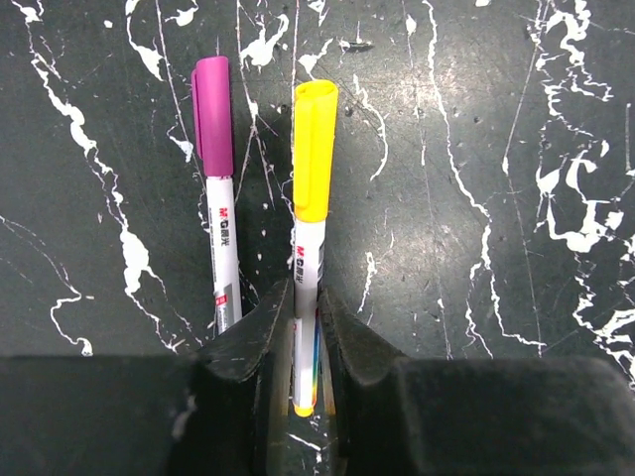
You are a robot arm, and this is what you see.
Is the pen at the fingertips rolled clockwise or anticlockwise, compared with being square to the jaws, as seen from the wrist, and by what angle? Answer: 2° clockwise
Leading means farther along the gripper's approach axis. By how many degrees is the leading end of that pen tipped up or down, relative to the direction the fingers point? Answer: 75° up
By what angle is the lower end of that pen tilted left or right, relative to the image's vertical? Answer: 2° left
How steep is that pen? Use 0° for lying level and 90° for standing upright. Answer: 20°
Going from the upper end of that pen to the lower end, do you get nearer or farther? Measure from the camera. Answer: farther
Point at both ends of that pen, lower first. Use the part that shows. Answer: (303,416) and (315,80)
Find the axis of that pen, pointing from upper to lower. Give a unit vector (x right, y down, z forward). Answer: x=-0.04, y=0.83, z=0.56
